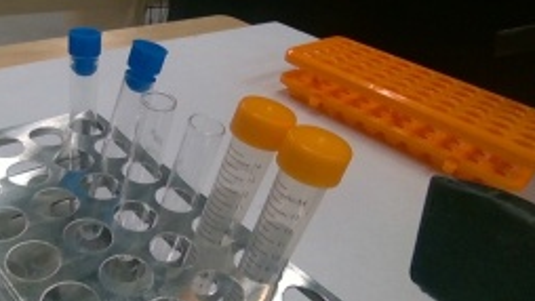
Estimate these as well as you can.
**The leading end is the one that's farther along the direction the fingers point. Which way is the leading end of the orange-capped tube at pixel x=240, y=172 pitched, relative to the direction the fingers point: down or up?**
down

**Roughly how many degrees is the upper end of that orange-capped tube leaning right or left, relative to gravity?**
5° right

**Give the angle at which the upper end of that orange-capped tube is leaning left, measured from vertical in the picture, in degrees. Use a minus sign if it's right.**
-24

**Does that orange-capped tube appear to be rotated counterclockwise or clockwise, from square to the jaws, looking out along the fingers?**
clockwise

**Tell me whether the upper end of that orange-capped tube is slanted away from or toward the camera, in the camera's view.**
toward the camera

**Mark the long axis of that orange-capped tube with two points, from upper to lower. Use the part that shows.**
x=272, y=100 and x=209, y=242

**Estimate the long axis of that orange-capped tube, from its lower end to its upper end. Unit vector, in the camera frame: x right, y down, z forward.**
x=0.36, y=-0.80, z=-0.48

